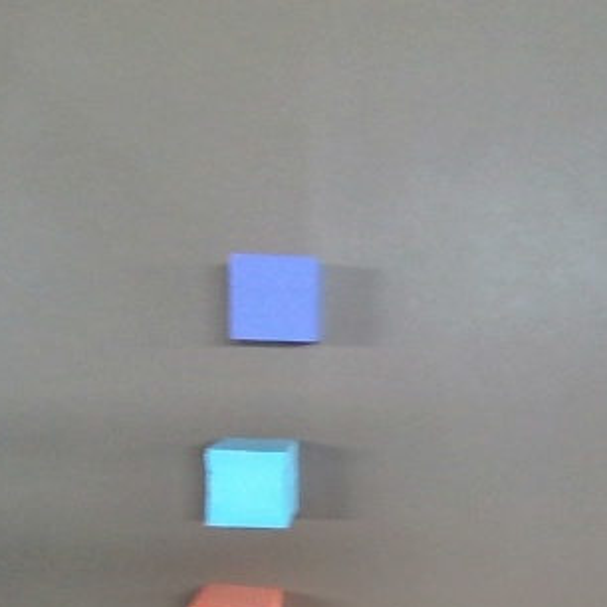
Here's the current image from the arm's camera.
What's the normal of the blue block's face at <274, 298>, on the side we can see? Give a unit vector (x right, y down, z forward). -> x=-0.09, y=0.00, z=-1.00
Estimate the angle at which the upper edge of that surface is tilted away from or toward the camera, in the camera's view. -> 0 degrees
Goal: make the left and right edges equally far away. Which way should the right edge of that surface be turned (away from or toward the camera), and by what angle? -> turn it away from the camera by 7 degrees
